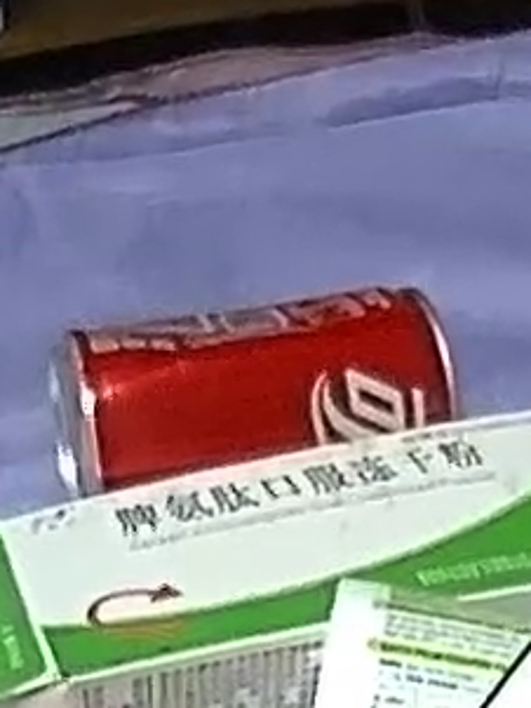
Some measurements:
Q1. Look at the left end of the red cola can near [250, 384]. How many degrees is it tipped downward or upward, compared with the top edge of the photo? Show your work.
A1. Ends: left [54, 426]; right [448, 350]
Result: 11° down

